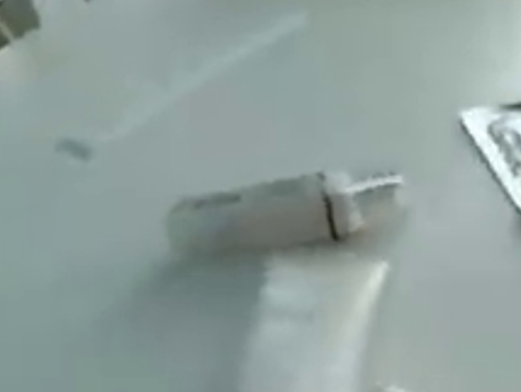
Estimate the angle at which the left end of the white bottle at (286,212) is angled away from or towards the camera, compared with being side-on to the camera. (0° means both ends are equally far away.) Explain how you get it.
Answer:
Ends: left (169,234); right (404,193)
Axis, right to left (right, down, forward): (-0.98, 0.17, 0.10)
Result: 3° away
